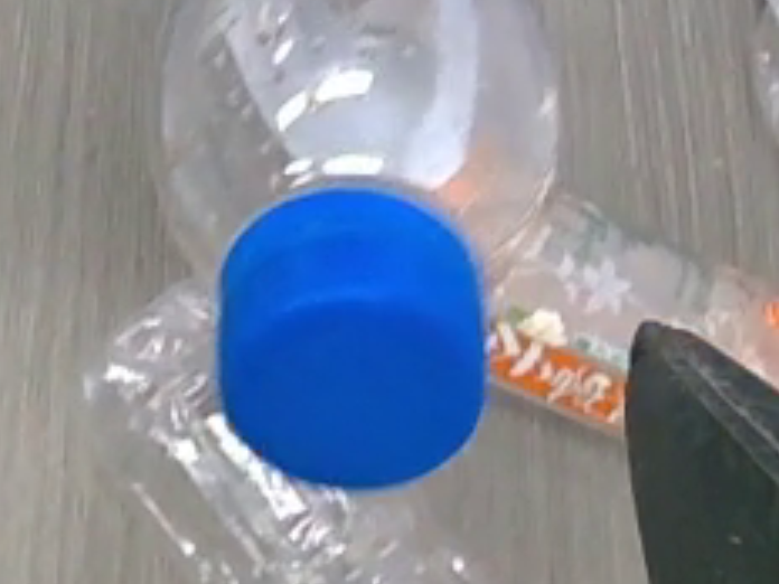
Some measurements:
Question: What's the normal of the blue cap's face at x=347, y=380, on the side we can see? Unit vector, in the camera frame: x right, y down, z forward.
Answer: (0.06, 0.58, -0.82)

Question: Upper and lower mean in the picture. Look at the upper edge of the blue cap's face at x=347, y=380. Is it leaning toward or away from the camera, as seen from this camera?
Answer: Toward the camera

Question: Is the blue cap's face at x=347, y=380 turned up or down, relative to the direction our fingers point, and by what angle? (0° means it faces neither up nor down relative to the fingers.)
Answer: Up by 20°

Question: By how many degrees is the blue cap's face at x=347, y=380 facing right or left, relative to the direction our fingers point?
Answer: Right by 1°

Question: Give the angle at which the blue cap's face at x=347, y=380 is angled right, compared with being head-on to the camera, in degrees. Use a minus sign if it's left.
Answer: 3

